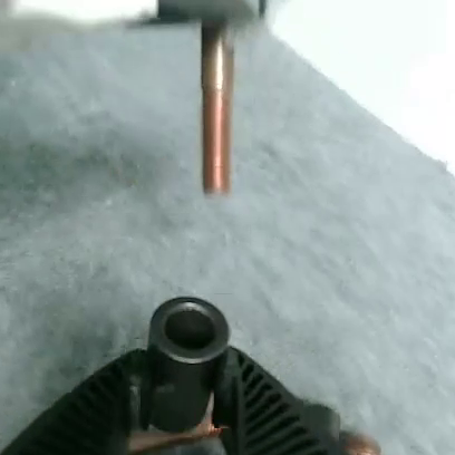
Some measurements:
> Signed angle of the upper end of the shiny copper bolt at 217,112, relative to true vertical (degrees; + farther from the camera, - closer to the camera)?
26
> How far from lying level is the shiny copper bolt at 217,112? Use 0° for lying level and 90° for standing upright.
58°
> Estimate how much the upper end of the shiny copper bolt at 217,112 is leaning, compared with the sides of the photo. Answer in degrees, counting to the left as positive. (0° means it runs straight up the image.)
-1
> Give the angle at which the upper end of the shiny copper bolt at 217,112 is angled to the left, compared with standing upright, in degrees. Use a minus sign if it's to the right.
22
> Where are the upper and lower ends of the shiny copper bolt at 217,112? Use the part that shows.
218,23 and 216,193
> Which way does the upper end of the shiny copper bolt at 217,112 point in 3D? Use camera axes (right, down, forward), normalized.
[0.02, -0.98, -0.21]
